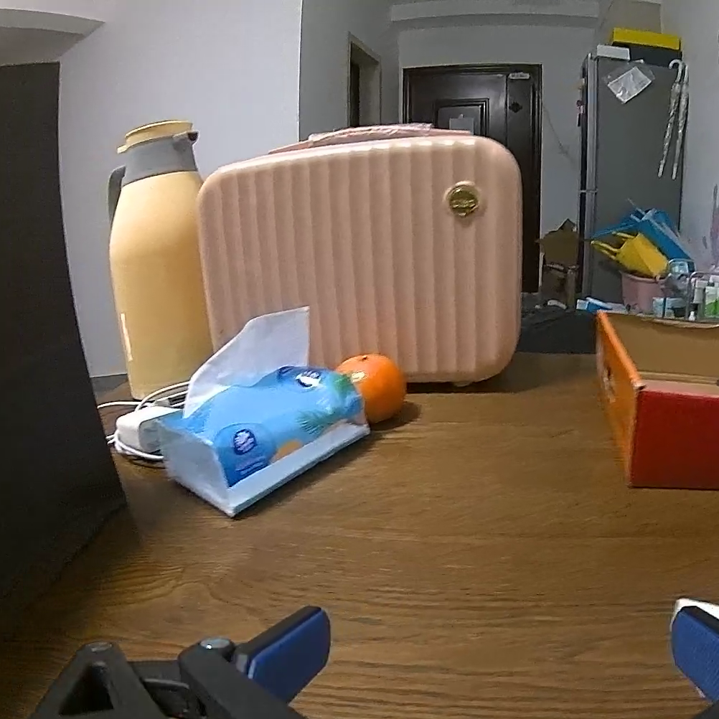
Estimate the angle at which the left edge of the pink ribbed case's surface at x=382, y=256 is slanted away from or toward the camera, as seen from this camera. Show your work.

Normal (right, down, forward): (-0.23, 0.30, -0.93)
Result: 12° away from the camera

